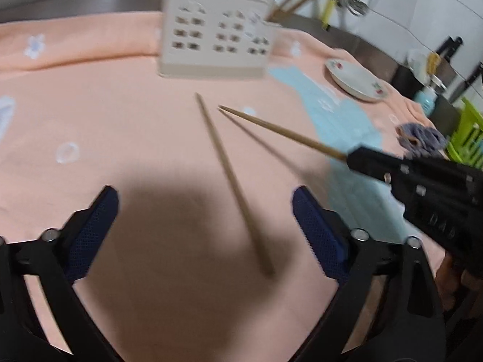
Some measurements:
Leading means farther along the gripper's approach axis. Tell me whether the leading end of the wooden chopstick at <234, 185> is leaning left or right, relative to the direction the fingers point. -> Left
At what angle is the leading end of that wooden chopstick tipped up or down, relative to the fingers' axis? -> 27° up
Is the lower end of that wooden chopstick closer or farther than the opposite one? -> Closer
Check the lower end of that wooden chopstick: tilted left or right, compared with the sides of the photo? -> Right
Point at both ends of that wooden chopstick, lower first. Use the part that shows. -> <271, 276> and <196, 93>
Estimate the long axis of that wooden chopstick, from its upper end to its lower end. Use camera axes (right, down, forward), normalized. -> x=0.35, y=0.80, z=-0.48
